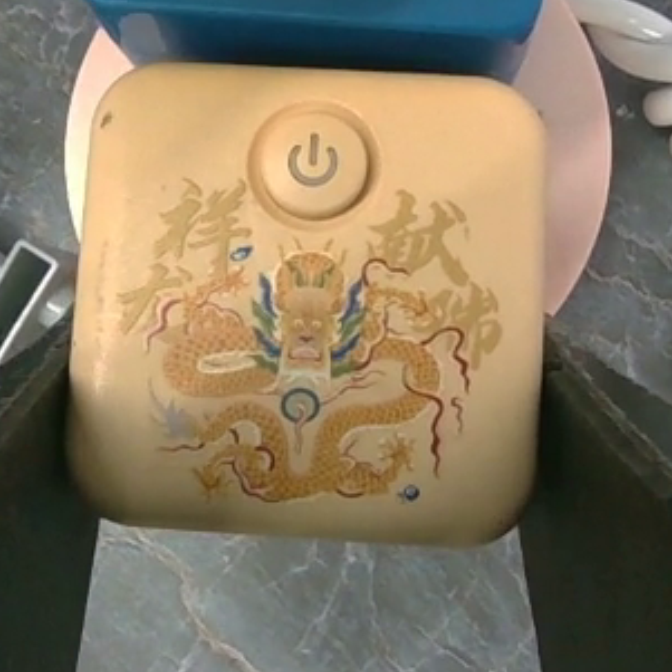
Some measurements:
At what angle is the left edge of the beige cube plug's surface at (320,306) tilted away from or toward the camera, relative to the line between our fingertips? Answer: away by 1°
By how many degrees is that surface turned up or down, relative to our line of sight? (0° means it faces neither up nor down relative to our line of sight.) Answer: 0°
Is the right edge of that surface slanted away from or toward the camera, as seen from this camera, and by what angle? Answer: toward by 1°
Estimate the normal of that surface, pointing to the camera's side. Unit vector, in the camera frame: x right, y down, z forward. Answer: [0.00, 0.03, -1.00]
